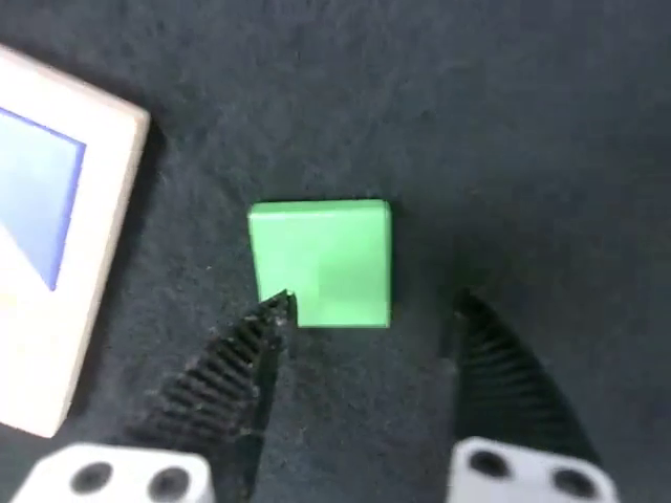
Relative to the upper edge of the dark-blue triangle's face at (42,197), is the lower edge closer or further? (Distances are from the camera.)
Further

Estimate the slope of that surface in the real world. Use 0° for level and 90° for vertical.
1 deg

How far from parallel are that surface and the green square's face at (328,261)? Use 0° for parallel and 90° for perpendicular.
3 deg

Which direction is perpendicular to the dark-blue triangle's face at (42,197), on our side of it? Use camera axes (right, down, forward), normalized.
[-0.01, 0.48, -0.87]

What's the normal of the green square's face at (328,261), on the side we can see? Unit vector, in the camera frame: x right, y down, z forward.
[-0.05, 0.46, -0.89]

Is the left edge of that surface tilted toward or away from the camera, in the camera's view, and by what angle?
Away by 4 deg

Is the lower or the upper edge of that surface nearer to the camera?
Upper

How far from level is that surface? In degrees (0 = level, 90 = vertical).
3 deg

